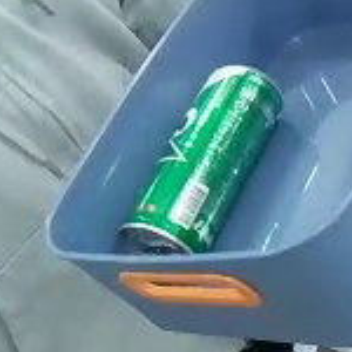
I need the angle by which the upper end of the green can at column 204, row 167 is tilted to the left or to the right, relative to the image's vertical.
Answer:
30° right
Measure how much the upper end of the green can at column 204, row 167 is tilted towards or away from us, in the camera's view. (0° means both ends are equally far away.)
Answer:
30° away
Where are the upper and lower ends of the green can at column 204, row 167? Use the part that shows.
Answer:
column 262, row 72 and column 150, row 263
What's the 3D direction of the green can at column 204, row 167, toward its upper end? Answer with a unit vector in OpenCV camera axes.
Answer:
x=0.44, y=-0.76, z=0.48
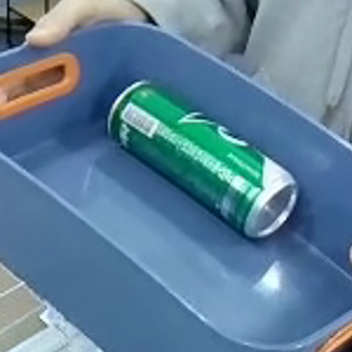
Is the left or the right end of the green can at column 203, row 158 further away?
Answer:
left
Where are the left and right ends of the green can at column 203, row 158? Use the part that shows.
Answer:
column 116, row 99 and column 286, row 220
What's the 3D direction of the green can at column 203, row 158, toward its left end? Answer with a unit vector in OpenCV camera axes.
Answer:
x=-0.71, y=-0.53, z=0.46
